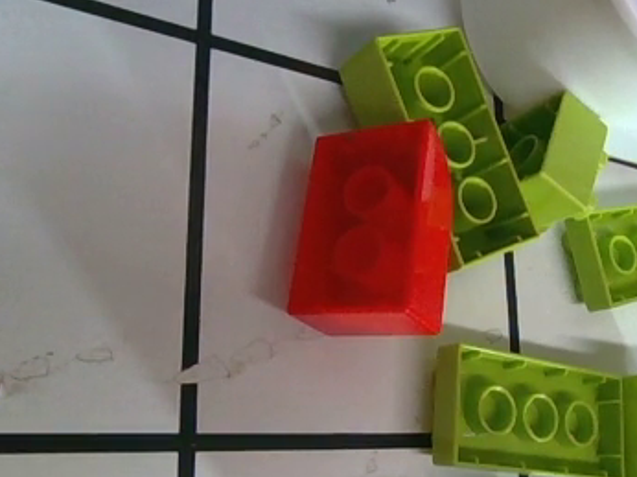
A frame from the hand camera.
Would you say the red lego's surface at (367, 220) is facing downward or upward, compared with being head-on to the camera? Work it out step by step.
Normal (right, down, forward): [-0.54, -0.30, -0.78]
Result: Up.
